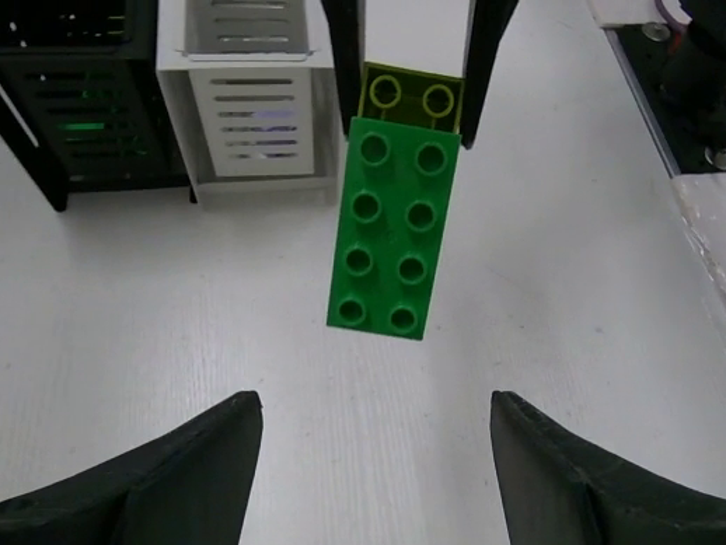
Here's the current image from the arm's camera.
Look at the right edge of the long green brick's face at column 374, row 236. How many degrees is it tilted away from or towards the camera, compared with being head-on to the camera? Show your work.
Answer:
Normal (right, down, forward): (-0.08, 0.21, -0.97)
Result: 3° towards the camera
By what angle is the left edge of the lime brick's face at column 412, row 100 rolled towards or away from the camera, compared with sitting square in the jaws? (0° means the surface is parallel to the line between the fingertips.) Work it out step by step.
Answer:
Normal (right, down, forward): (-0.06, 0.12, -0.99)
Line between the fingertips: (1.00, -0.01, -0.06)
Result: 0°
